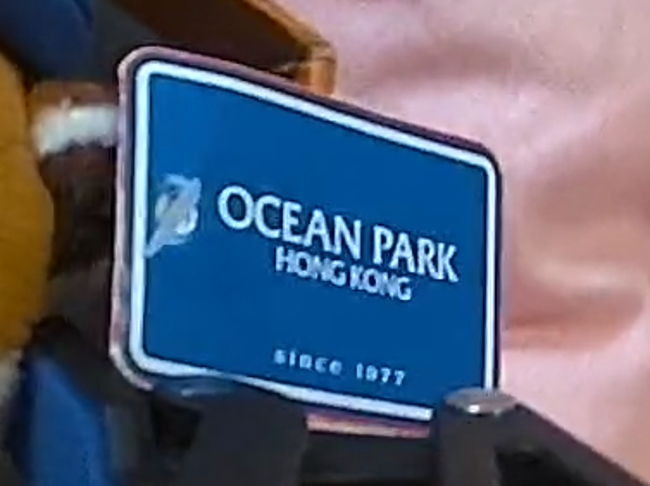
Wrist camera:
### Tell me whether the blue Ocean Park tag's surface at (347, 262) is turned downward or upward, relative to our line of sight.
up

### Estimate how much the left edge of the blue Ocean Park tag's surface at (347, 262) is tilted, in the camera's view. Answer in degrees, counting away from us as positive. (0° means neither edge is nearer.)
-44

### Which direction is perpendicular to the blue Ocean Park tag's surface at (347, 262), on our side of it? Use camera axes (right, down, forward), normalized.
x=0.66, y=-0.23, z=-0.71

